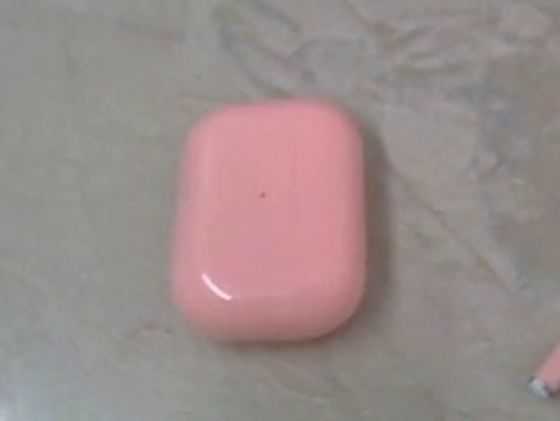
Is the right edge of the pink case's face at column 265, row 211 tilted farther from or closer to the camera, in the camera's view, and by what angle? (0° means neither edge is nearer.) 7° closer to the camera
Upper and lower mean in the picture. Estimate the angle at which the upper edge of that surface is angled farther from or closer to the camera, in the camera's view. 23° farther from the camera
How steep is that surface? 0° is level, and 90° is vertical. 3°
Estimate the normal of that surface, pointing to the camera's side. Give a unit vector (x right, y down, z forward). (-0.09, -0.39, -0.92)
